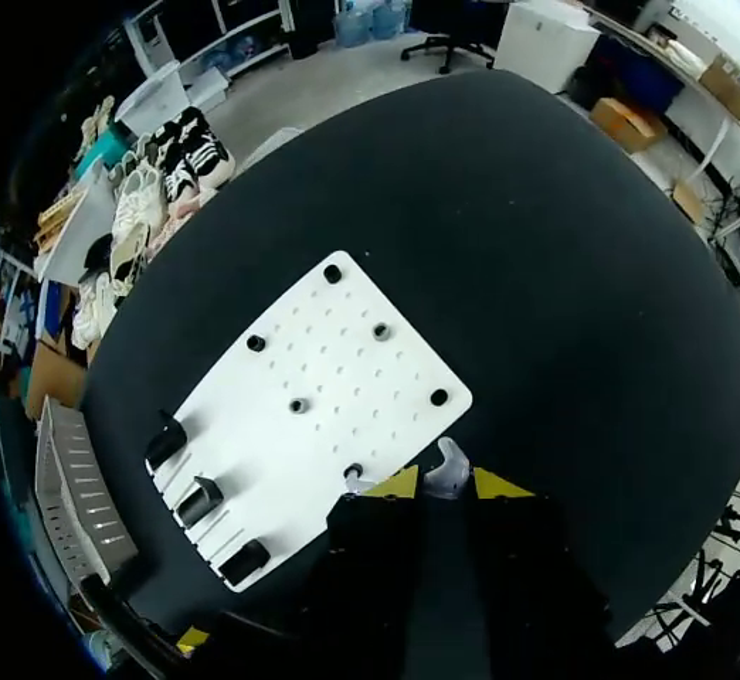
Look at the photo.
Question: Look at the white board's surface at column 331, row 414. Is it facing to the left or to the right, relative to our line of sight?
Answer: To the left

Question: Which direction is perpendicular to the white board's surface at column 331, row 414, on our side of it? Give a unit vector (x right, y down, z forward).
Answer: x=-0.16, y=-0.20, z=-0.97

